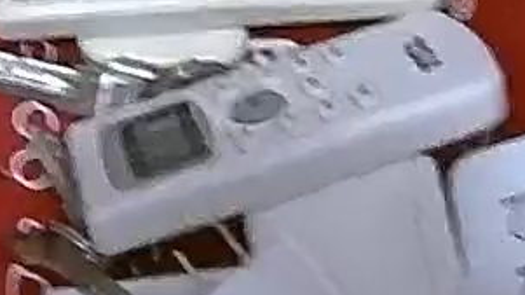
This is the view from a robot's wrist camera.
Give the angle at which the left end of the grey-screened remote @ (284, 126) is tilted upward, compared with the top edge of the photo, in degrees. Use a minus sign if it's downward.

-20

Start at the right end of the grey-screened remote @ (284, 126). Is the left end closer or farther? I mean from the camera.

closer

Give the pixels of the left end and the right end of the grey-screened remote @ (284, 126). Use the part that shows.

(73, 203) and (494, 49)

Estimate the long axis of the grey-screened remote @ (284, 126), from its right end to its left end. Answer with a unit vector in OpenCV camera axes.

[-0.93, 0.34, -0.13]

